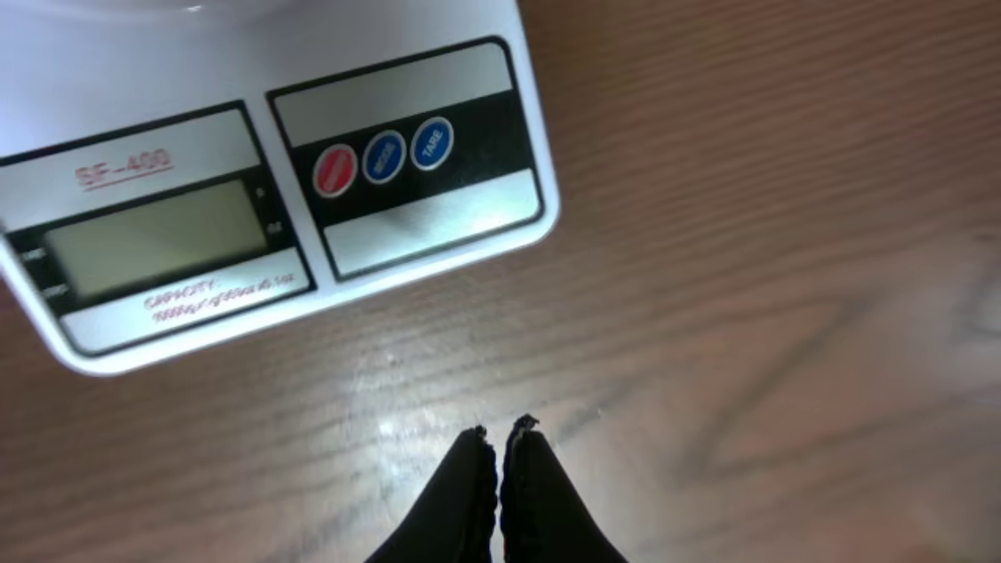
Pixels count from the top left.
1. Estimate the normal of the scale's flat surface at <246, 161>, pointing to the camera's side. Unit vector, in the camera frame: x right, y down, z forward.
[0.22, 0.28, -0.94]
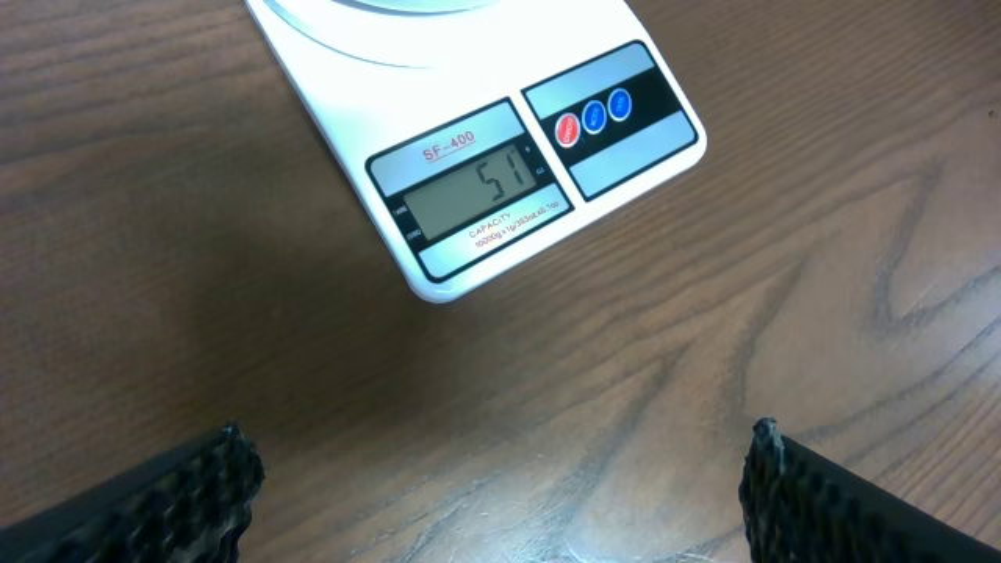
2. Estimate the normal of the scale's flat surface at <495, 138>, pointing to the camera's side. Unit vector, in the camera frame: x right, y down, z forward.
[0.21, -0.18, -0.96]
